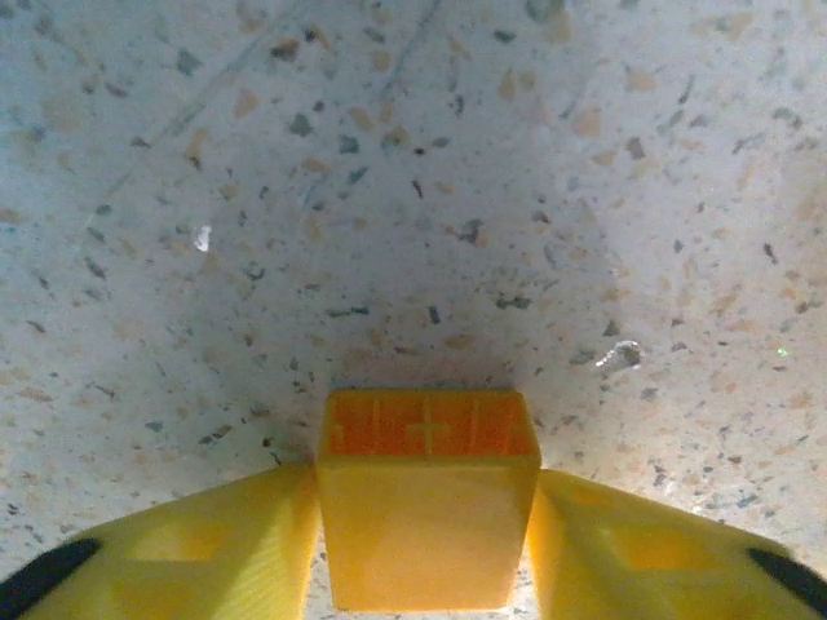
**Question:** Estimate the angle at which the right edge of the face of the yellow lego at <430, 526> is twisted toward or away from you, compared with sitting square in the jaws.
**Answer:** 1° away from me

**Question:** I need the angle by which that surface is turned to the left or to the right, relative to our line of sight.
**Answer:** 3° to the right

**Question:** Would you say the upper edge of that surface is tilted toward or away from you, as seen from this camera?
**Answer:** Toward me

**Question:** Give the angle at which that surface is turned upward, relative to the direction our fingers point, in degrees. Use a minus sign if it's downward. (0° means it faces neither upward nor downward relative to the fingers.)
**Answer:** -4

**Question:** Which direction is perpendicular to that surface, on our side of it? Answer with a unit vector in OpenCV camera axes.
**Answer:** x=0.00, y=0.51, z=-0.86

